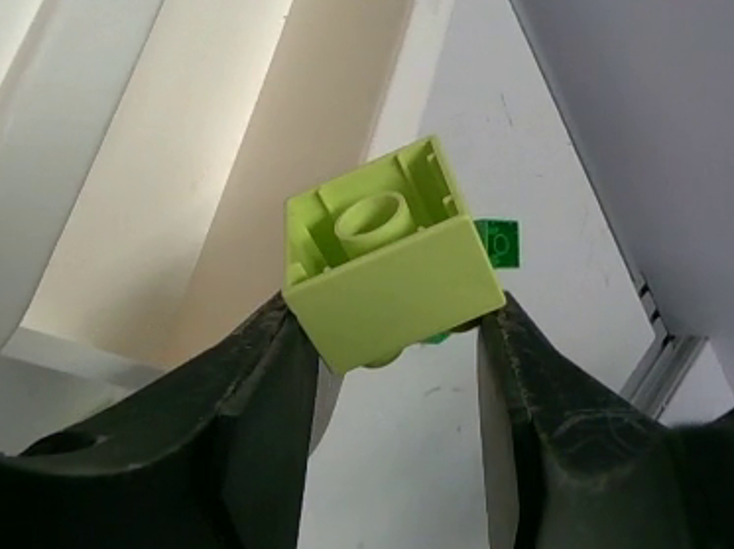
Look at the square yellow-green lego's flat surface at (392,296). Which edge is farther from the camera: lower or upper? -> Lower
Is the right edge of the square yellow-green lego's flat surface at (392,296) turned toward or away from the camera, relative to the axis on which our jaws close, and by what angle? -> Away by 5°
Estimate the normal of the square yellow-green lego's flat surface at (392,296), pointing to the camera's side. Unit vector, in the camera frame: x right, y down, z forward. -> (0.00, 0.41, -0.91)
